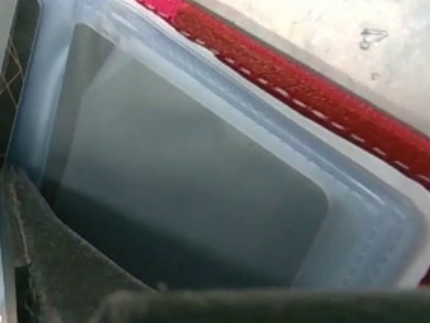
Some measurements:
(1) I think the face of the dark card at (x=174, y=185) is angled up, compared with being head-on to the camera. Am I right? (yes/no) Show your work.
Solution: Normal (right, down, forward): x=-0.56, y=0.28, z=-0.78
Result: No
